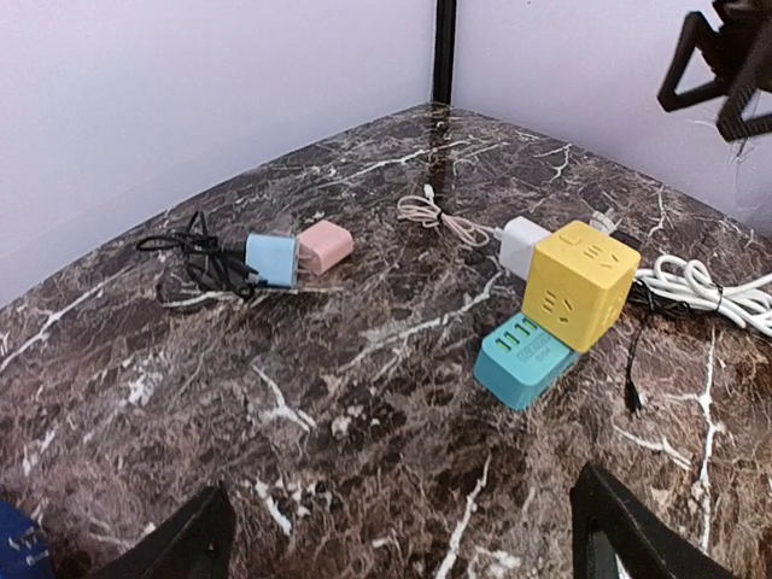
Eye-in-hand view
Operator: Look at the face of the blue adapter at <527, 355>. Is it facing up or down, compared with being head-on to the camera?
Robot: up
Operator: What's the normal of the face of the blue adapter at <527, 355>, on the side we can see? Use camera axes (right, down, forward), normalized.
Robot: [0.00, -0.73, -0.69]
